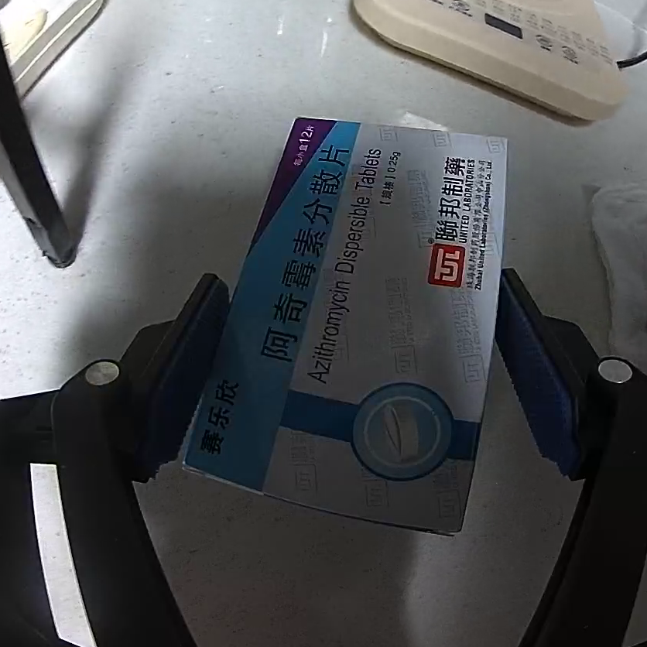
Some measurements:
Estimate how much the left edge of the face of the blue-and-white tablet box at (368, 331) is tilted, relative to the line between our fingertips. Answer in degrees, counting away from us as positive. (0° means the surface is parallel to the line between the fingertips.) 5
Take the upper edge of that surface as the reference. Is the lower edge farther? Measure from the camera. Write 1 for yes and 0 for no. 0
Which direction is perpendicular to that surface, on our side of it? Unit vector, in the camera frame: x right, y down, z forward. [-0.13, -0.27, -0.95]
